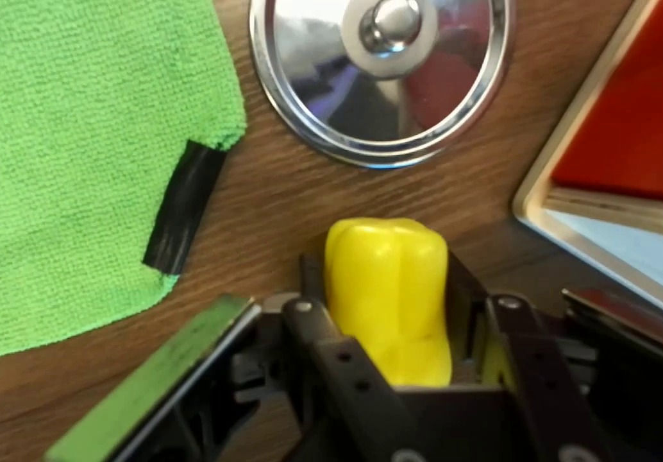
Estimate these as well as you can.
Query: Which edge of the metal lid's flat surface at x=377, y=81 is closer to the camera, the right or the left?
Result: left
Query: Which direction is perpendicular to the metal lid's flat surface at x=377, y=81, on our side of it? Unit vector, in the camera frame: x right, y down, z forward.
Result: (0.19, 0.23, -0.95)
